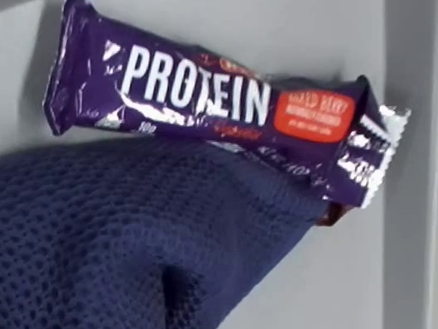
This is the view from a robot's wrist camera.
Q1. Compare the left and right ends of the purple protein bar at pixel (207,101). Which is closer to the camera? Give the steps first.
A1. Ends: left (47,55); right (396,157)
Axis, right to left (right, down, forward): [-0.81, -0.28, -0.52]
Result: left

